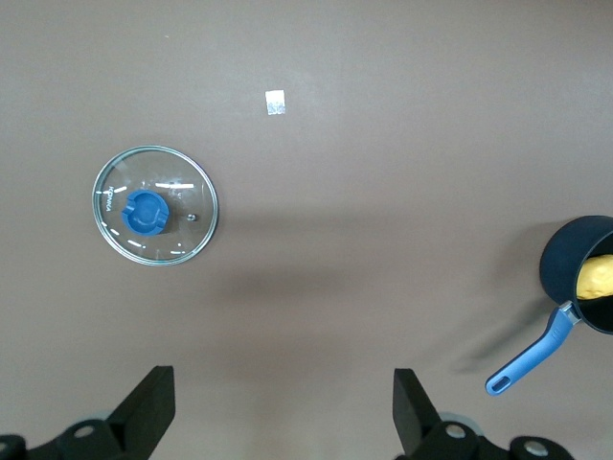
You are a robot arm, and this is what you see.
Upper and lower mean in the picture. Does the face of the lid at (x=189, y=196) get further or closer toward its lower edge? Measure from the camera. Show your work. Normal (right, down, forward): (0.06, 0.24, -0.97)
Result: Further.
